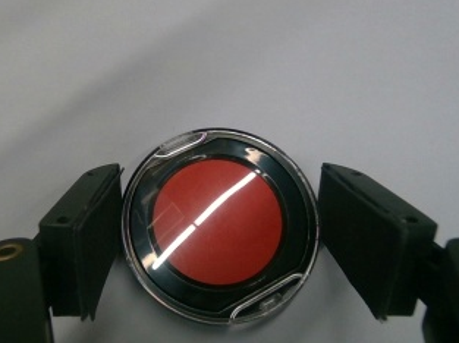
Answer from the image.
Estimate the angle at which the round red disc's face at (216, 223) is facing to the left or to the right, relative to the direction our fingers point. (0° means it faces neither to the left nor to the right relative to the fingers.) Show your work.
Normal (right, down, forward): x=0.13, y=-0.40, z=-0.91
Fingers: x=-0.12, y=-0.31, z=0.94
Result: 1 degree right

